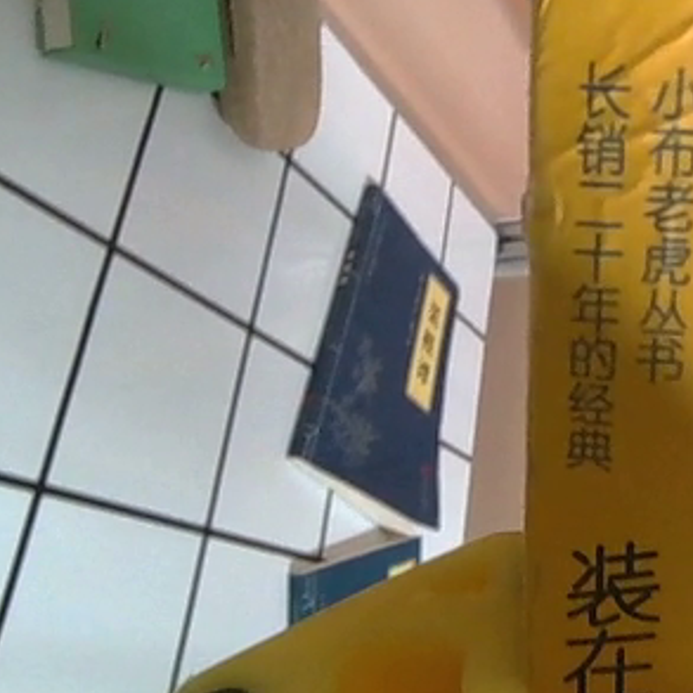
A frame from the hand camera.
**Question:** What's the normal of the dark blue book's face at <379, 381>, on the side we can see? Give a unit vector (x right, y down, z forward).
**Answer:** (0.83, -0.09, -0.56)

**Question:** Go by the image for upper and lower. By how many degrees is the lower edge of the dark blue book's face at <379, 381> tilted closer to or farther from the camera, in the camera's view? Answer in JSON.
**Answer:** {"direction": "closer", "degrees": 8}

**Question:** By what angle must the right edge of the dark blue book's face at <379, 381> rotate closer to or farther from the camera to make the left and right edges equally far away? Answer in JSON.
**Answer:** {"turn": "closer", "degrees": 58}

